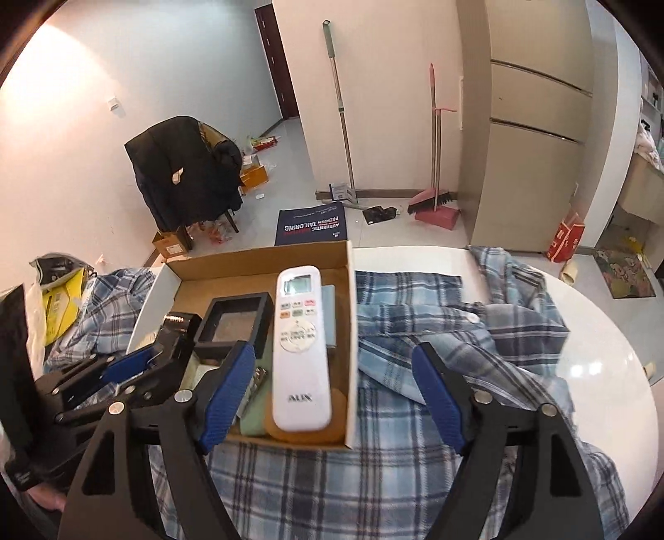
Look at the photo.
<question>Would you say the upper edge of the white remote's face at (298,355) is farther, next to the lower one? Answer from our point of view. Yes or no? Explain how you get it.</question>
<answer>Normal (right, down, forward): x=-0.17, y=-0.66, z=-0.73
Result: Yes</answer>
